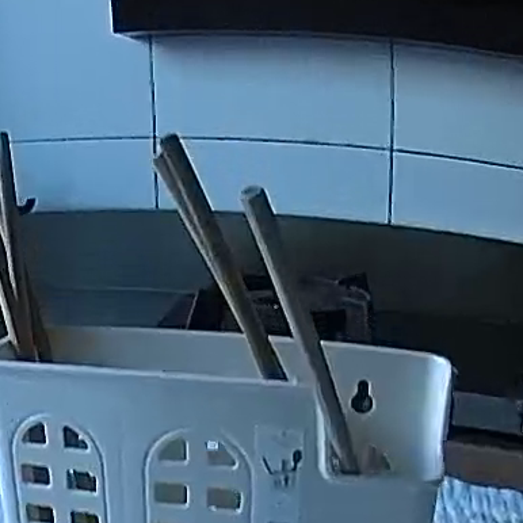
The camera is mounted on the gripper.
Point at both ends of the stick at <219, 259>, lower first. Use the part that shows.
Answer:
<275, 383> and <158, 138>
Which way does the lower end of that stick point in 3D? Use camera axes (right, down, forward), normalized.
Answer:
[0.39, 0.91, 0.18]
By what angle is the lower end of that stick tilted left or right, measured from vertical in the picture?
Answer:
25 degrees right
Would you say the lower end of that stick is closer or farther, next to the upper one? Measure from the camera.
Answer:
farther
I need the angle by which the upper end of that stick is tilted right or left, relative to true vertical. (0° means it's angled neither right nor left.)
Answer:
24 degrees left
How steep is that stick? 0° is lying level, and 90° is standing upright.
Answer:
66 degrees
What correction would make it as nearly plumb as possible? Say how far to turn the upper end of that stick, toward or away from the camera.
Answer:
turn it 1 degree away from the camera
